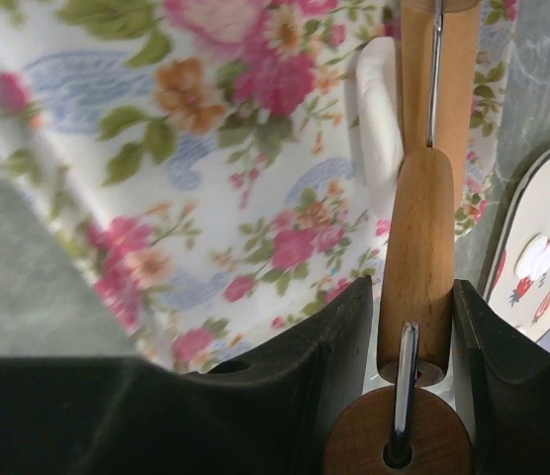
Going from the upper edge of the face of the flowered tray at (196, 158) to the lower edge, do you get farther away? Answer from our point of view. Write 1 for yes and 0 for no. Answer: 1
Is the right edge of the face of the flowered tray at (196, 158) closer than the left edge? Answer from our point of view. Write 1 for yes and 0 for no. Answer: 0
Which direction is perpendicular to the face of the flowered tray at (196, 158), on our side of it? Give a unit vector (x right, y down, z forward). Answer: [0.50, 0.49, -0.71]
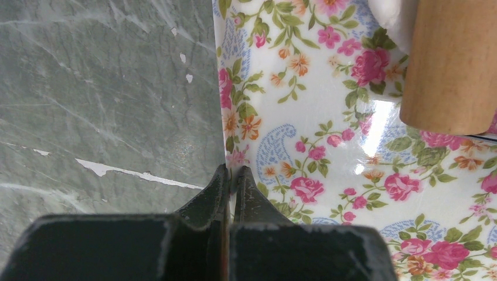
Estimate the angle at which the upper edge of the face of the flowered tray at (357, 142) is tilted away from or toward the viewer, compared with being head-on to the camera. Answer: 25 degrees toward
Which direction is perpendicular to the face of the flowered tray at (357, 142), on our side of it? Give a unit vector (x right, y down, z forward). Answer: [-0.10, 0.40, -0.91]
